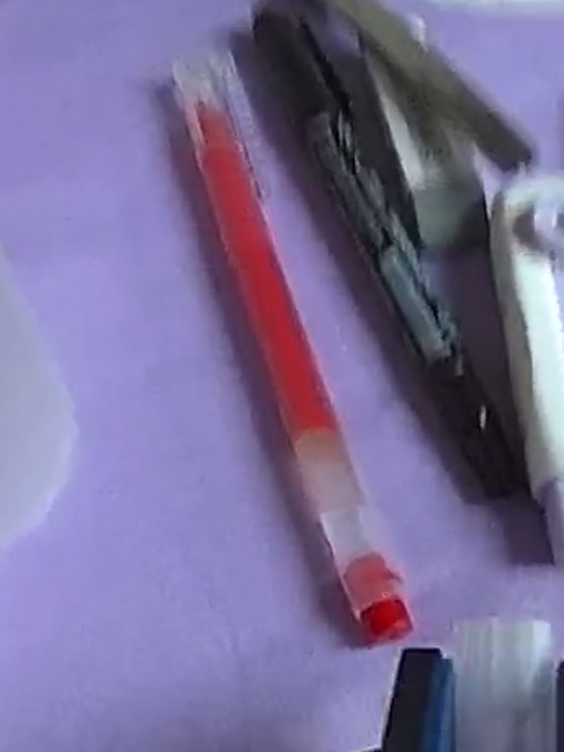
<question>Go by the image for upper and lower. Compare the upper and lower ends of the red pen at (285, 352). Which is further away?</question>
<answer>Upper</answer>
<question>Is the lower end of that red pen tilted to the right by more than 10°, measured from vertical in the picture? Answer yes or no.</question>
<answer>Yes</answer>
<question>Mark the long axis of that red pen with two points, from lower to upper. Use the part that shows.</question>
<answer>(392, 641) and (191, 59)</answer>
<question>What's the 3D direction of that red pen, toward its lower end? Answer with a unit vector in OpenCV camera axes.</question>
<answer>(0.28, 0.81, -0.52)</answer>
